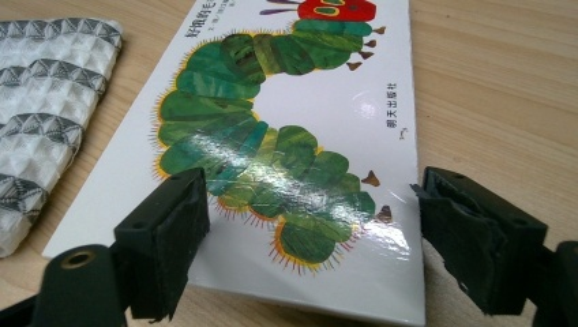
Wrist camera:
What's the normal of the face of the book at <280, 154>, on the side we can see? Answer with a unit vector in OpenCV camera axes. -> [-0.09, -0.53, -0.84]
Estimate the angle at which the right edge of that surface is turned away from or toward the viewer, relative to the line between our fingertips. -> toward by 6 degrees
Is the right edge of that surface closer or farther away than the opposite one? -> closer
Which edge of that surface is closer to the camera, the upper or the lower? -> lower
